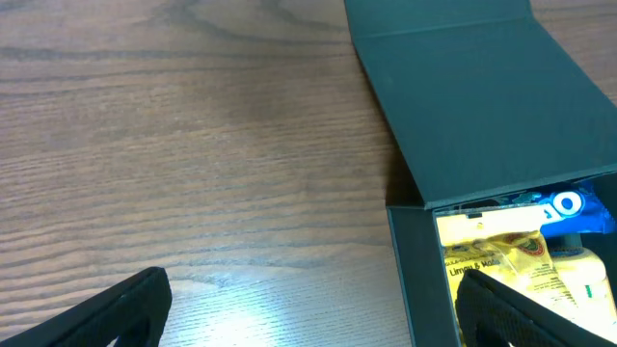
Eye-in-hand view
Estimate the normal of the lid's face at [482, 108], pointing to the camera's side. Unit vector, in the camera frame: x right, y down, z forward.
x=0.01, y=-0.50, z=-0.86
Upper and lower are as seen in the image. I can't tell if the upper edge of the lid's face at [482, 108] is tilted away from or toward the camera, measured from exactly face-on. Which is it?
Away
